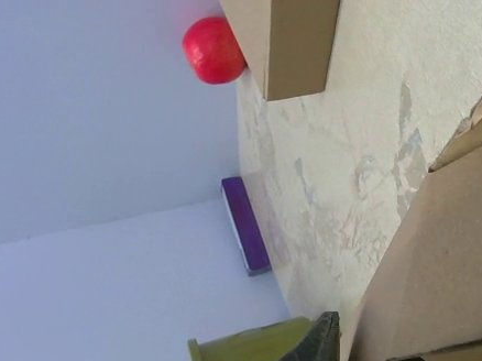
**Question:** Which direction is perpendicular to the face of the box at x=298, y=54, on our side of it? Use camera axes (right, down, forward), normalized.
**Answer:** [0.29, 0.76, -0.58]

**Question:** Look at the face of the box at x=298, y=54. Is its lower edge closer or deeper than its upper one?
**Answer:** Deeper

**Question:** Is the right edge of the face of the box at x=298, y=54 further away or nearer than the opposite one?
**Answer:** Further away

